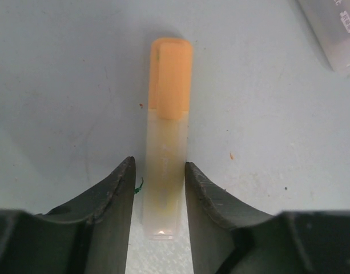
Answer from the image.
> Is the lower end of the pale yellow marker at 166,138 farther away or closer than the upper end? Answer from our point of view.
Farther away
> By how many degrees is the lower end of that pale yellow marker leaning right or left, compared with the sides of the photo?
Left by 5°
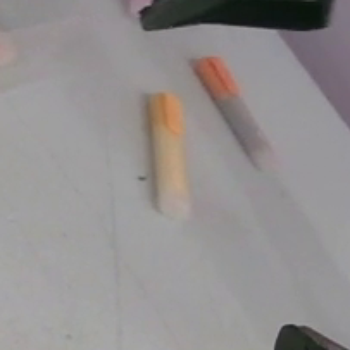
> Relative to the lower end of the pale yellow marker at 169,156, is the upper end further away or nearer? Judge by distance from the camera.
Further away
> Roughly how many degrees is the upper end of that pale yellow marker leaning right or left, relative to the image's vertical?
Left by 5°
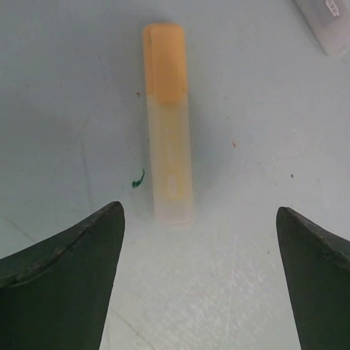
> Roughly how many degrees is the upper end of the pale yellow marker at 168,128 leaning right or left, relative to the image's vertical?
Left by 3°
